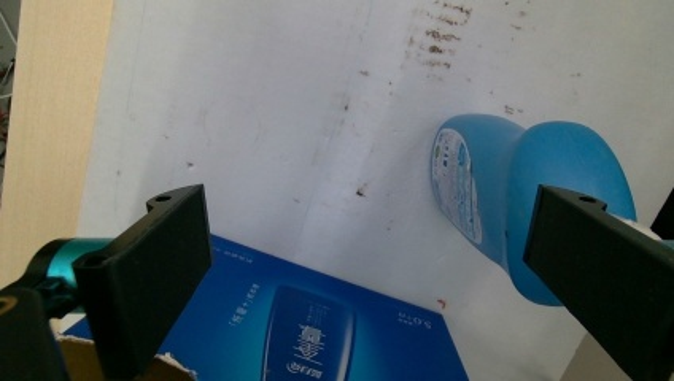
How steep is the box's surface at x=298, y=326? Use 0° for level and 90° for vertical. 90°
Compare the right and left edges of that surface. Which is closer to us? left
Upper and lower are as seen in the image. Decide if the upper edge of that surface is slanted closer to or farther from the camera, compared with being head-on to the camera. farther
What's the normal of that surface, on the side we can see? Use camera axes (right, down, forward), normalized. [0.34, -0.92, -0.22]
